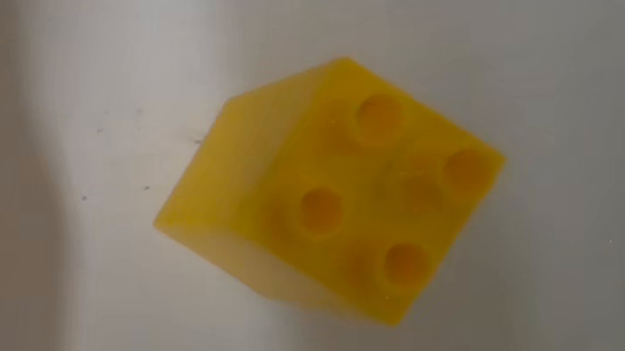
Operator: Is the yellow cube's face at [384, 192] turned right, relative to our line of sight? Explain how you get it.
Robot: Normal (right, down, forward): x=0.52, y=-0.01, z=-0.86
Result: yes
